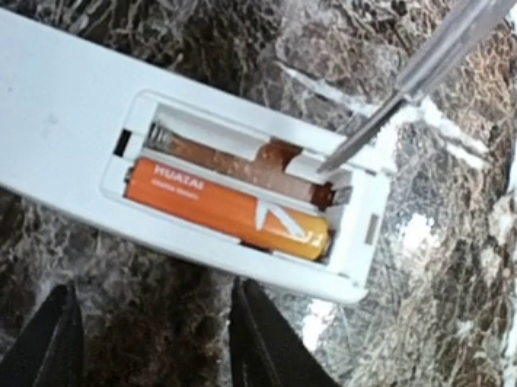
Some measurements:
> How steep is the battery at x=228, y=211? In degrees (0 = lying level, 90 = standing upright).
1°.
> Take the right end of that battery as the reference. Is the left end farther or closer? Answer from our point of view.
Closer.
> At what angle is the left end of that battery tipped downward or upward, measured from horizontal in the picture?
Upward by 19°.
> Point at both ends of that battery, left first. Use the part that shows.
x=130, y=175 and x=328, y=243
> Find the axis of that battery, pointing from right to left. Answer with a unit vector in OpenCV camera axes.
x=-0.91, y=-0.32, z=-0.24
